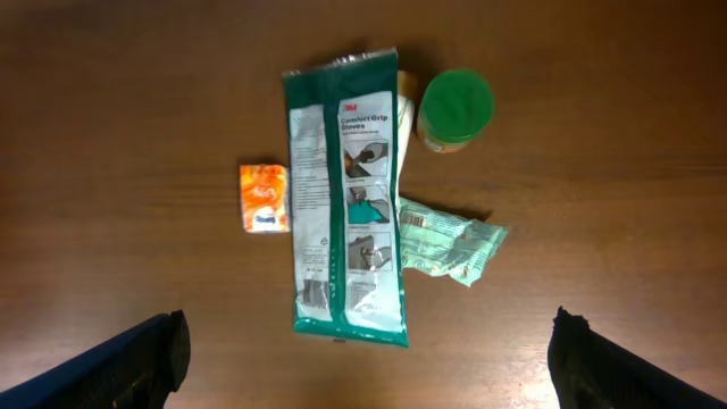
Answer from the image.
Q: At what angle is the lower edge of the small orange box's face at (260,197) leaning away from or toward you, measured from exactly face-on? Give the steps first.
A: Normal (right, down, forward): x=-0.15, y=0.05, z=-0.99
Result: 2 degrees away
